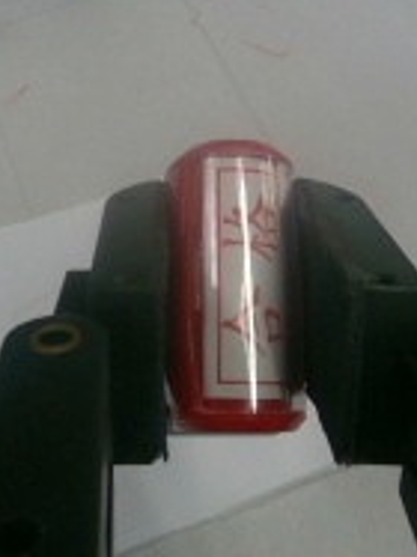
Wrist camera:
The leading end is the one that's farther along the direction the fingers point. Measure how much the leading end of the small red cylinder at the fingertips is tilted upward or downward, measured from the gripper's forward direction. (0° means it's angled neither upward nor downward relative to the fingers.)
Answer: 51 deg upward.
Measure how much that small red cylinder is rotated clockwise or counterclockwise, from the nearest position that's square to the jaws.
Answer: 0 deg.
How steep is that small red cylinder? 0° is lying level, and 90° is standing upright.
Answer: 7 deg.
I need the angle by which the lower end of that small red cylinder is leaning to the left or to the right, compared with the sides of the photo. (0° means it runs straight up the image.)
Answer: 1 deg to the right.
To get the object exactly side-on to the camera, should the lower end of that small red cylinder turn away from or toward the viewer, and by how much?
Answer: Turn it 15 deg away from the viewer.
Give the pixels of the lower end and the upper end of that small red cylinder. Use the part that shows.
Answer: column 231, row 430 and column 224, row 142
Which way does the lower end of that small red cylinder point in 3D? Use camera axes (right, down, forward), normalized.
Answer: x=0.01, y=0.97, z=-0.26
